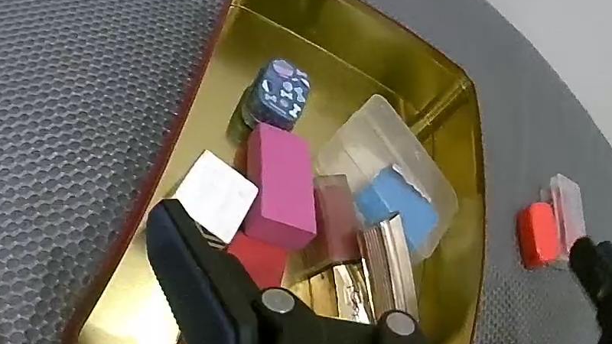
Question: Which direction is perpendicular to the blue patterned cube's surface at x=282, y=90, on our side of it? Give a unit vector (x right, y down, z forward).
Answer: [0.49, -0.37, -0.79]

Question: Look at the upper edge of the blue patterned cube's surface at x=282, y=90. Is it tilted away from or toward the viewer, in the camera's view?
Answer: away

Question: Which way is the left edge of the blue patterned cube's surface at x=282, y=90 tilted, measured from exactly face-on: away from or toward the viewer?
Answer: toward

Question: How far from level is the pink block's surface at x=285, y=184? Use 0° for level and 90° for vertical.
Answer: 12°

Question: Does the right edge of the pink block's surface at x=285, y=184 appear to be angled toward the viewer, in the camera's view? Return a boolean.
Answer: false

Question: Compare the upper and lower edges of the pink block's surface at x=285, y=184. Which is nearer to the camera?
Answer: lower

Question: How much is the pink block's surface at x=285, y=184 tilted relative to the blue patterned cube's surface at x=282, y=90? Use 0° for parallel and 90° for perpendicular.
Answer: 16°

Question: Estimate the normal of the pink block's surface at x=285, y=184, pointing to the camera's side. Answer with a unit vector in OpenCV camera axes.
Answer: [0.58, -0.55, -0.60]

